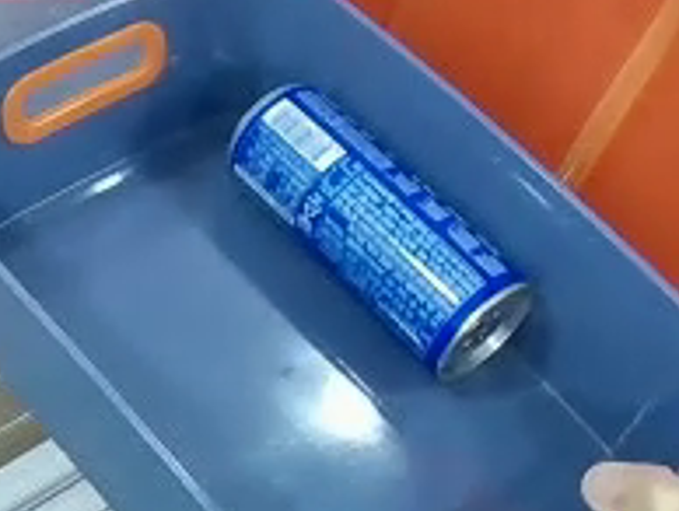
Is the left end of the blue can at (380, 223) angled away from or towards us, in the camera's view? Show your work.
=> Ends: left (256, 104); right (500, 346)
Axis, right to left (right, down, forward): [-0.64, -0.66, 0.39]
Result: away
